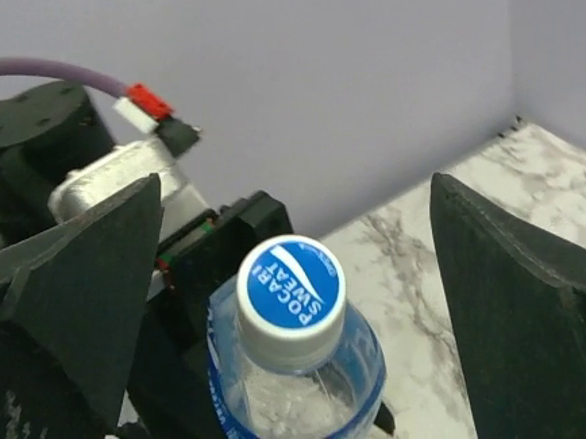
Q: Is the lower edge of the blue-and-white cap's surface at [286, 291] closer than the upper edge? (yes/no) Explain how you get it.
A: Normal (right, down, forward): [0.02, -0.38, -0.92]
Result: Yes.
